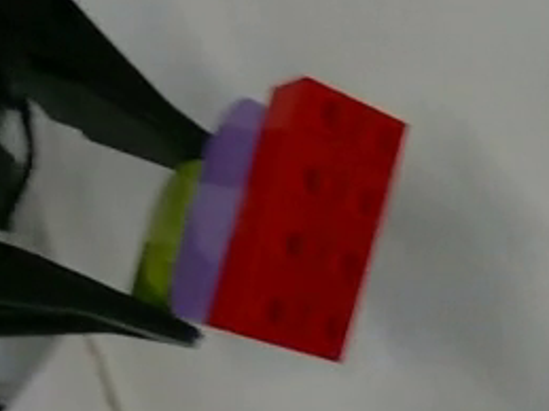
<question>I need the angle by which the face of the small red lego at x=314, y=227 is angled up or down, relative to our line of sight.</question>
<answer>2 deg up</answer>
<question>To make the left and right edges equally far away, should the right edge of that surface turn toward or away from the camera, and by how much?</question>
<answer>turn it 21 deg toward the camera</answer>
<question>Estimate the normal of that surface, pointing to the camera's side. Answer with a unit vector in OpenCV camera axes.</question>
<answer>[0.31, -0.06, -0.95]</answer>
